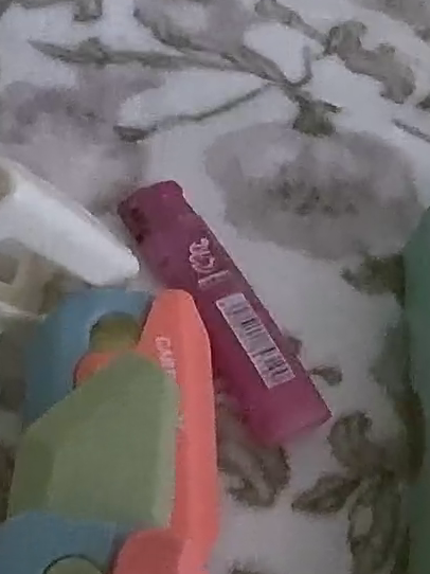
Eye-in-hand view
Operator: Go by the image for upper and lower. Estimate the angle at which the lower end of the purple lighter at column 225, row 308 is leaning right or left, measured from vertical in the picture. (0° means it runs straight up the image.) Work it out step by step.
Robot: Ends: lower column 300, row 436; upper column 144, row 185
Result: right by 32°
